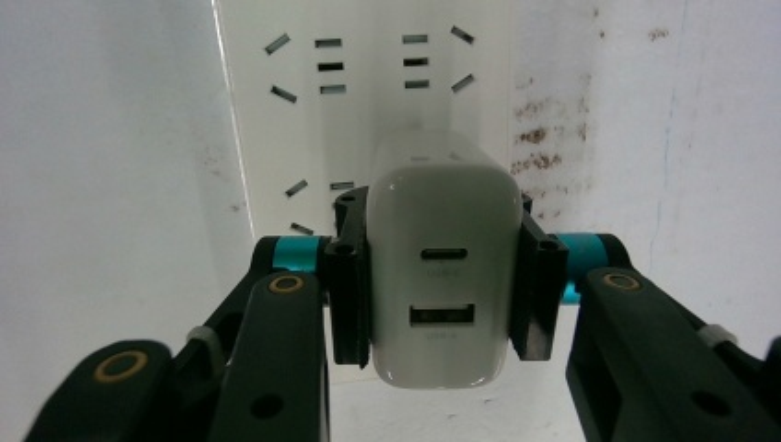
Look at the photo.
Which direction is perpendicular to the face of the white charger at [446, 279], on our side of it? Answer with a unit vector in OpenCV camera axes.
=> x=0.04, y=0.32, z=-0.95
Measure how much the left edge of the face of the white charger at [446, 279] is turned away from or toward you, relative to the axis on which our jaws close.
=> 2° toward me
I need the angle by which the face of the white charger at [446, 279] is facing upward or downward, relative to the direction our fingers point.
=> 1° downward
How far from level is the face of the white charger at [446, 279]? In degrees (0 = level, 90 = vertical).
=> 5°
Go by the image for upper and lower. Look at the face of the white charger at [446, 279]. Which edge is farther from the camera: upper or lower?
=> the lower edge
